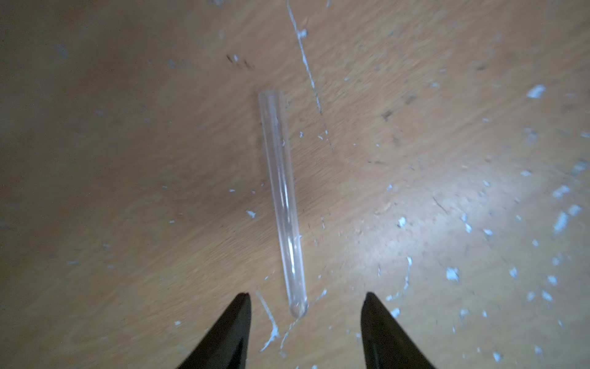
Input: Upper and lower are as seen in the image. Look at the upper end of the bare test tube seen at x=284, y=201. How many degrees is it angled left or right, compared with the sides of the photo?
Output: 8° left
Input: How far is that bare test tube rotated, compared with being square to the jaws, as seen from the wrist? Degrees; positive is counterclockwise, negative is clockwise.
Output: 7
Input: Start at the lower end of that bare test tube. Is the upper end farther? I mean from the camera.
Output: no
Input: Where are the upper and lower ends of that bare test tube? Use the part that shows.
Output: x=268, y=90 and x=301, y=317
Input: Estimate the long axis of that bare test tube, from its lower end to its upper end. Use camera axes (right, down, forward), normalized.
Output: x=-0.14, y=-0.97, z=-0.21
